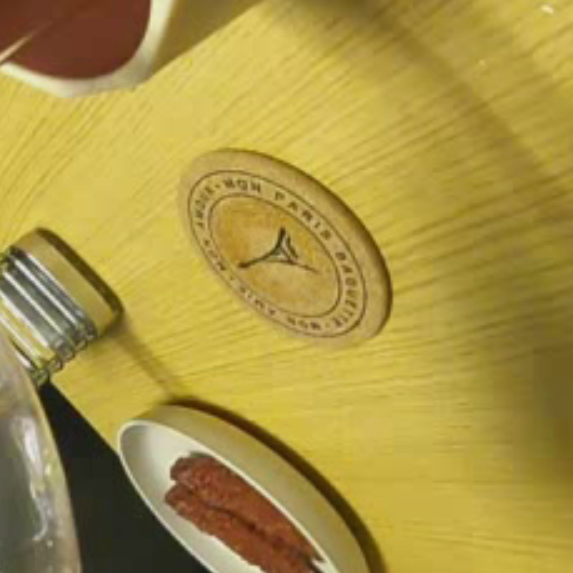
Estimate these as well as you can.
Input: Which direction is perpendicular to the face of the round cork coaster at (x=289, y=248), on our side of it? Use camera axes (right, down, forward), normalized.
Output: [-0.61, 0.61, -0.51]
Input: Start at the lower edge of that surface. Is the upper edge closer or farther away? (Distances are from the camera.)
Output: Closer
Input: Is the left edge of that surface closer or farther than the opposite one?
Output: Farther
